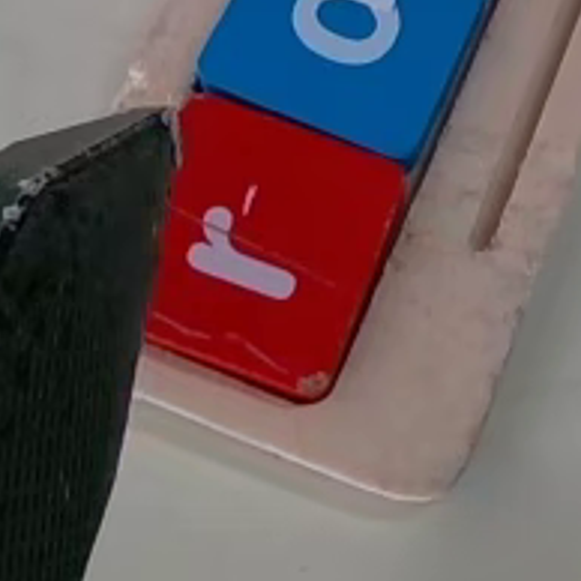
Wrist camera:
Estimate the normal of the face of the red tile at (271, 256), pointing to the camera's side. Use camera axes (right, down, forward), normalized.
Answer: (-0.02, -0.22, -0.98)
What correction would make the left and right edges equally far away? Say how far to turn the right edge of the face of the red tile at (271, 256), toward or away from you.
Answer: Turn it away from me by 2°.
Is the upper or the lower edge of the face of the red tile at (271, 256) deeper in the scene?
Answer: The upper edge.
